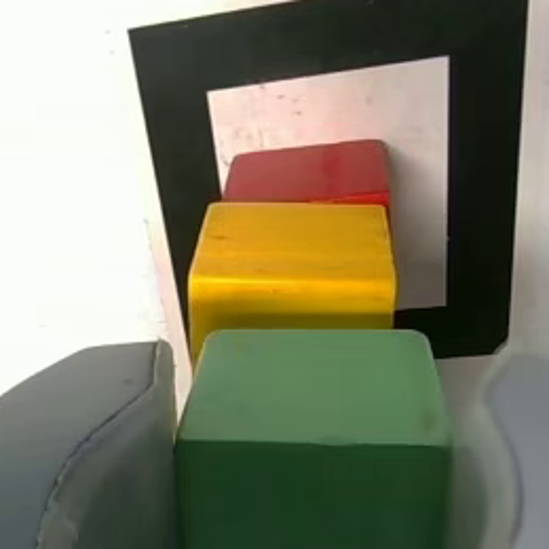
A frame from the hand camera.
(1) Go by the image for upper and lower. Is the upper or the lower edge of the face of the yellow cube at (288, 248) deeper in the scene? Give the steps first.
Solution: Normal (right, down, forward): x=0.03, y=-0.89, z=-0.46
Result: the upper edge
